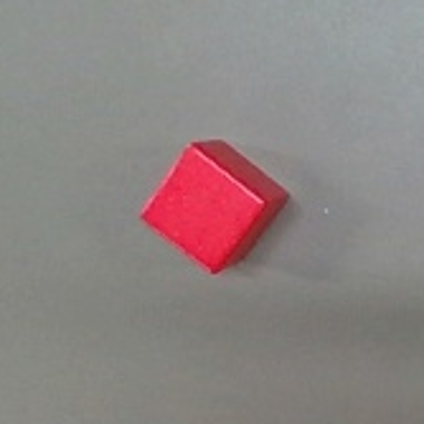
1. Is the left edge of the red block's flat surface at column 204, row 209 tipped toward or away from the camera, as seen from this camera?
away
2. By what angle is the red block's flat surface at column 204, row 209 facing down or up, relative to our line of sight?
down by 7°
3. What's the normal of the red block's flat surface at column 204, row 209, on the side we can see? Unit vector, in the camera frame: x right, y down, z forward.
x=-0.32, y=0.11, z=-0.94
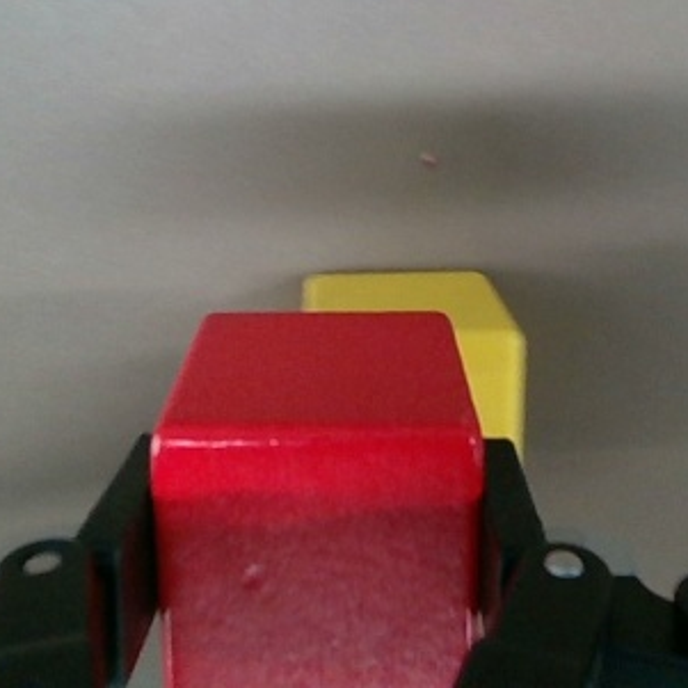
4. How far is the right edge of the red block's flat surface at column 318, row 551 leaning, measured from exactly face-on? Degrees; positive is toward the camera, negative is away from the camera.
2
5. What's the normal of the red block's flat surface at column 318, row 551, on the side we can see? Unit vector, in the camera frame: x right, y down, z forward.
x=-0.01, y=0.33, z=-0.94
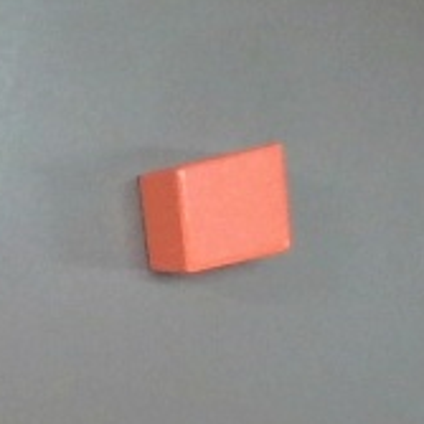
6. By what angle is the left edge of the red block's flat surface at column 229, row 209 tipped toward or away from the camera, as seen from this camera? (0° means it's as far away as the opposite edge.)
toward by 22°
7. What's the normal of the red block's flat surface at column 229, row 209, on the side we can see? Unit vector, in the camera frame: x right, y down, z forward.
x=0.36, y=0.08, z=-0.93
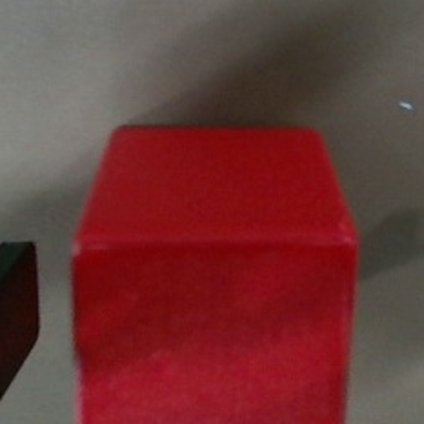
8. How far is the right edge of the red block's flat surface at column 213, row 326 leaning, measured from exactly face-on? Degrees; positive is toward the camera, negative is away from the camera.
-2
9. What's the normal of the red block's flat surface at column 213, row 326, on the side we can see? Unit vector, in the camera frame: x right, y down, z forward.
x=0.01, y=0.48, z=-0.88
